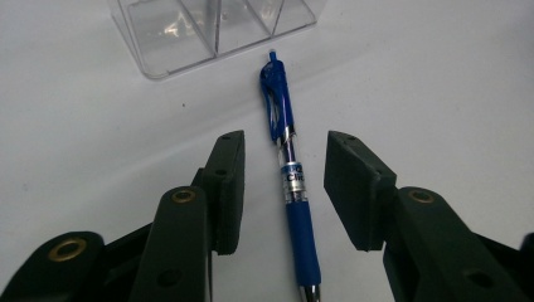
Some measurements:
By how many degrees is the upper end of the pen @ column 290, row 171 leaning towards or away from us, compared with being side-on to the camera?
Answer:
Away from us by 16 deg.
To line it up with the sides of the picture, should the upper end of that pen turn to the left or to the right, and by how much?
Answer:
Turn it to the right by 10 deg.
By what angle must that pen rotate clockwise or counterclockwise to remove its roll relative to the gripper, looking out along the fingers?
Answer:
Turn it clockwise by 10 deg.
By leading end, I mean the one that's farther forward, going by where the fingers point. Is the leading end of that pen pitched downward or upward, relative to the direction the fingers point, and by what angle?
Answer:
Upward by 54 deg.
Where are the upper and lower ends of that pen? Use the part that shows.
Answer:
column 269, row 51 and column 313, row 301
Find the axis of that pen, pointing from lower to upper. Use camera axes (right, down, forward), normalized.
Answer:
(-0.14, -0.94, 0.31)
